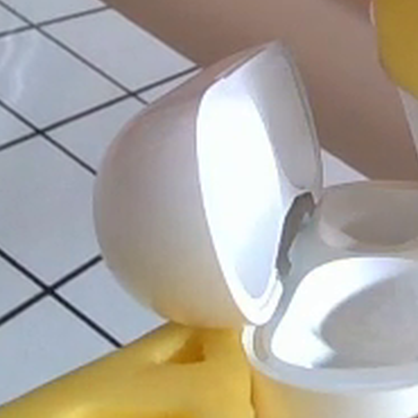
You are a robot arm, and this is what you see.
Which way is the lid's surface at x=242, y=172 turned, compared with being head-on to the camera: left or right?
Right.
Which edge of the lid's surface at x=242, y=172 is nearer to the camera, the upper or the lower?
Lower.
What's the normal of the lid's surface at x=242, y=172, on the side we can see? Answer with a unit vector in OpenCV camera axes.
(0.92, -0.20, -0.35)
